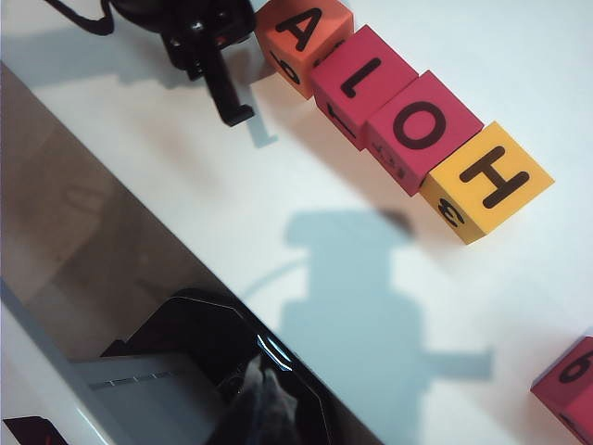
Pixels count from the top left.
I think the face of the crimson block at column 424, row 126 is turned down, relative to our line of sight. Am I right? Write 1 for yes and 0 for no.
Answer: 0
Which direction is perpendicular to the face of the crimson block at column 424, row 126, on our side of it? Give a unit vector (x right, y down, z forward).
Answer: [-0.18, -0.16, -0.97]
